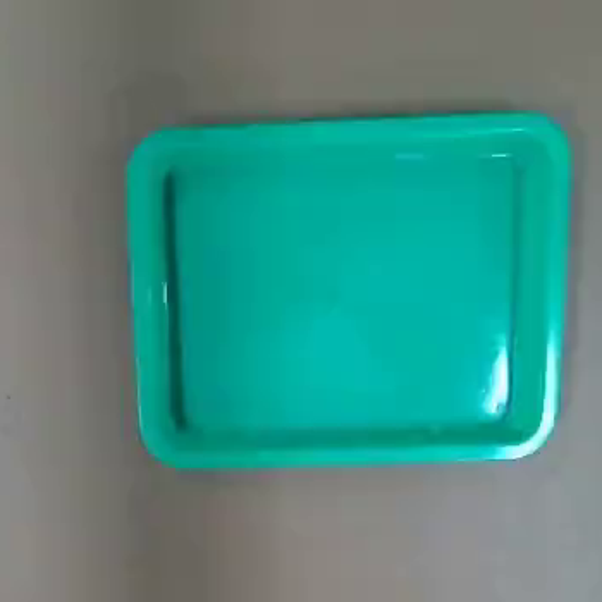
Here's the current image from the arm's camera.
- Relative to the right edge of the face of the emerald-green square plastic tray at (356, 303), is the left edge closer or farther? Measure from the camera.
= Closer
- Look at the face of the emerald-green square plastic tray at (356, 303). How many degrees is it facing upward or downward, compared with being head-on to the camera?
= 1 degree down
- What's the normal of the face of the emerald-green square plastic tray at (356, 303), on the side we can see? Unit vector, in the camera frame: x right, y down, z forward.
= [0.10, 0.01, -1.00]
